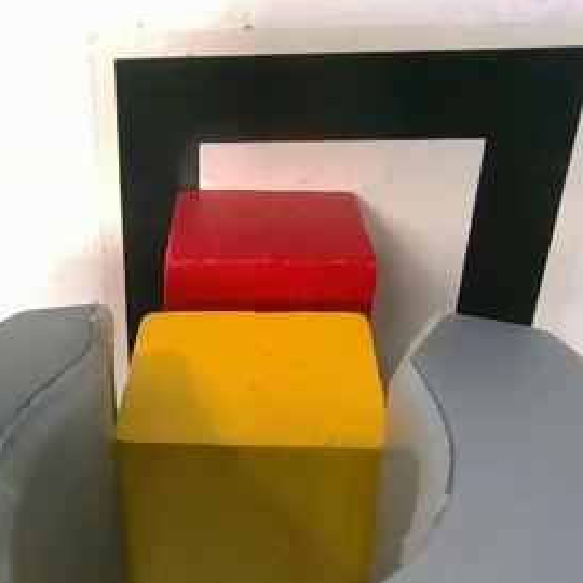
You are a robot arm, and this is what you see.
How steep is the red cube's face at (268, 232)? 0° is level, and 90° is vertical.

89°.

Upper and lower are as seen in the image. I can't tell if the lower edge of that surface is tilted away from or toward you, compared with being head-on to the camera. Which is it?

Toward me.

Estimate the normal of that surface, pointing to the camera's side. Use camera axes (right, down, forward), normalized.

(0.07, -0.90, -0.44)

